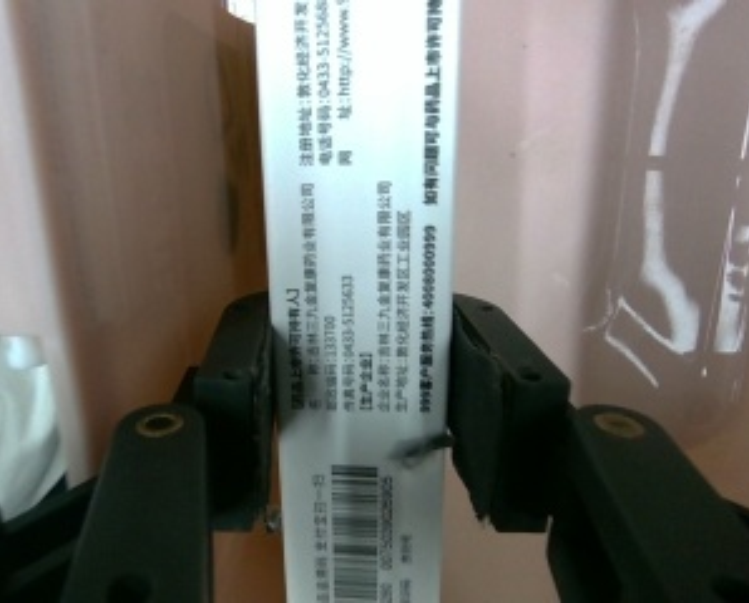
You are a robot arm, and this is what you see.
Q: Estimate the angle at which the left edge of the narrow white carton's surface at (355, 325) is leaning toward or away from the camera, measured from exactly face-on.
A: 0 degrees
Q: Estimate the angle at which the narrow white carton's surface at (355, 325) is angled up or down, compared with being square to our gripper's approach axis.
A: up by 4 degrees
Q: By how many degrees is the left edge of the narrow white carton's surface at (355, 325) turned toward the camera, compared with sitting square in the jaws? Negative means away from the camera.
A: -5
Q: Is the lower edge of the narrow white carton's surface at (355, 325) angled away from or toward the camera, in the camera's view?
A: away from the camera
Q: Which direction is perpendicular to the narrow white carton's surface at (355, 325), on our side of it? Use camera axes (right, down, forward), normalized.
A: [0.03, 0.24, -0.97]
